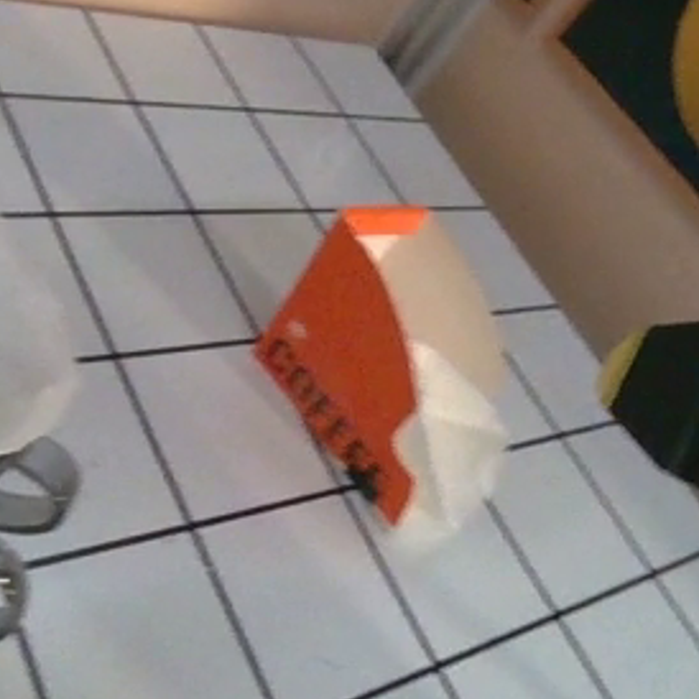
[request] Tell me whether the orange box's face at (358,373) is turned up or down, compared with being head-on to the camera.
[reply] down
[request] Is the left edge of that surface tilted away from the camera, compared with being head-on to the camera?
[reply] yes
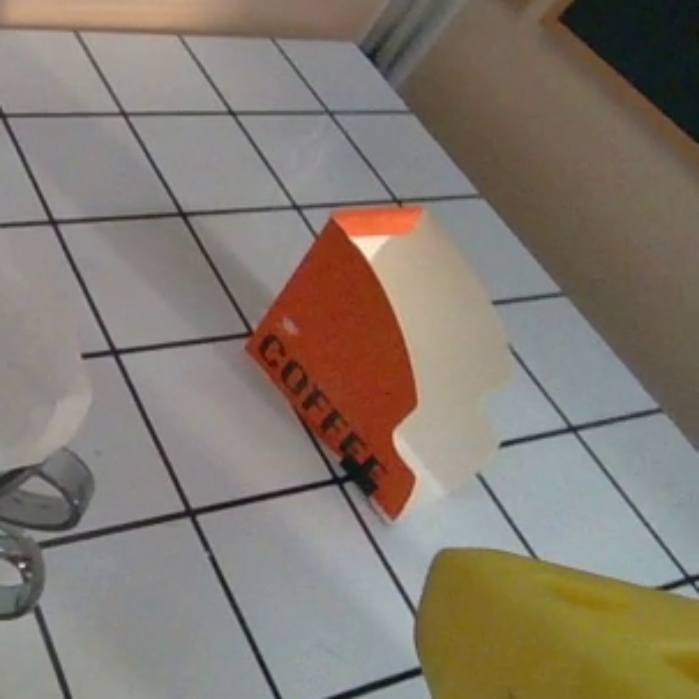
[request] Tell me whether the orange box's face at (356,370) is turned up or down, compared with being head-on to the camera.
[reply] down
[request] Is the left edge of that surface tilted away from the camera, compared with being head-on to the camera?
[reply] yes
